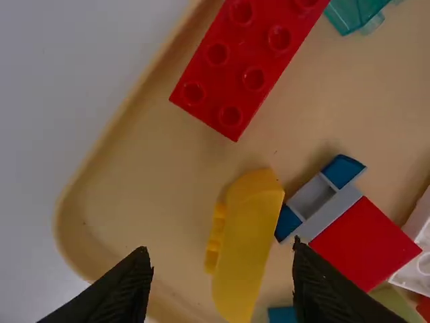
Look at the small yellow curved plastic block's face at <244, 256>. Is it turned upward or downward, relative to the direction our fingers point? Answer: upward
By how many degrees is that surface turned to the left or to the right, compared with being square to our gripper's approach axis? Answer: 5 degrees to the left
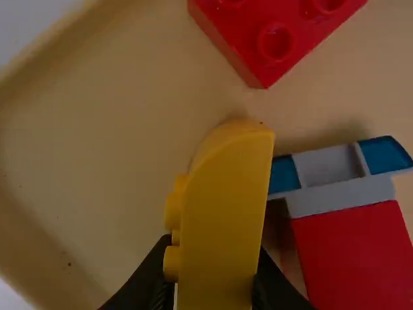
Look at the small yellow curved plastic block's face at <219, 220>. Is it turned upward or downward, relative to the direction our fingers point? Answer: upward
